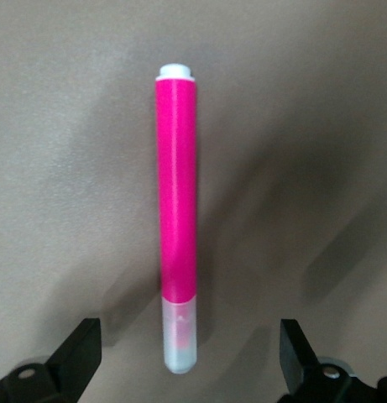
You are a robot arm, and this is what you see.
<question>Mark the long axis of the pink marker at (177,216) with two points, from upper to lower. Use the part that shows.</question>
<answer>(176,64) and (178,373)</answer>
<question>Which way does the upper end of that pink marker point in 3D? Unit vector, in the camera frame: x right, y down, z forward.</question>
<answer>[0.01, -0.97, -0.22]</answer>
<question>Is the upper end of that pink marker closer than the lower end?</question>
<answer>Yes.</answer>
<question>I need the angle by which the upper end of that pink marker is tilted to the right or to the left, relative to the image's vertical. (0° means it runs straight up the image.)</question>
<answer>0 deg.</answer>
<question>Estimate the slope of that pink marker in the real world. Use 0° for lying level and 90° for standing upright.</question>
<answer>2 deg.</answer>
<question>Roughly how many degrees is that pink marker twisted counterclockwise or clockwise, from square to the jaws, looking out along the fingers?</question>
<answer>CW by 2 deg.</answer>
